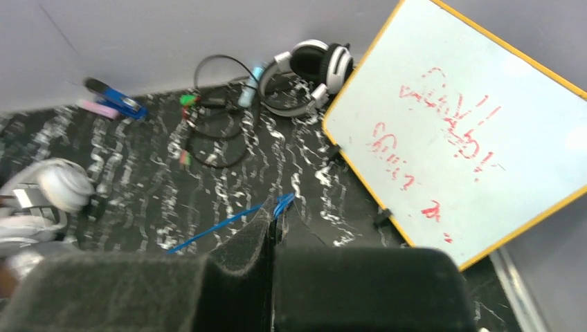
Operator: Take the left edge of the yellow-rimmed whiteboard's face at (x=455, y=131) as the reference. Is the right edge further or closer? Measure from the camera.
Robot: closer
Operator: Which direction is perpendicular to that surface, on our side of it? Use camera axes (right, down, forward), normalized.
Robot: [-0.76, 0.02, -0.65]
